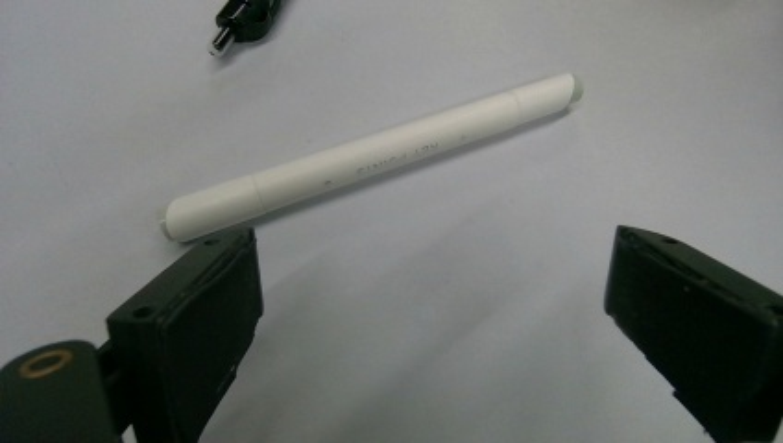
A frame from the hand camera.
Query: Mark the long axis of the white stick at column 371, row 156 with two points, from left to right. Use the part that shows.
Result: column 162, row 226 and column 581, row 86
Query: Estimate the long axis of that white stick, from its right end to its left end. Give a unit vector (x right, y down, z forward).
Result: (-0.91, 0.34, -0.22)
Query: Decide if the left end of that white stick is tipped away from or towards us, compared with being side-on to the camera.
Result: towards
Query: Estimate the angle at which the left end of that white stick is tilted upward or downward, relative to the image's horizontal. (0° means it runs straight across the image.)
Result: 18° down
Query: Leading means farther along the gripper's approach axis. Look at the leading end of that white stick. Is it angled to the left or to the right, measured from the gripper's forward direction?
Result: right
